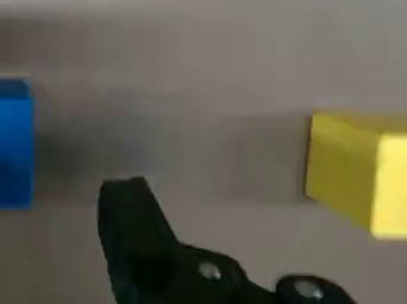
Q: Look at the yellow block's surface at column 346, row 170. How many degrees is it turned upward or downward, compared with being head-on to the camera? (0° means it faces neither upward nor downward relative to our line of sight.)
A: downward by 4 degrees
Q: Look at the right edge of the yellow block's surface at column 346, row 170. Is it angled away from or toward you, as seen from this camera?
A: toward me
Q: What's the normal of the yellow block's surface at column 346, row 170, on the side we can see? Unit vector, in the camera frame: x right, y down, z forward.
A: (-0.89, 0.01, -0.45)
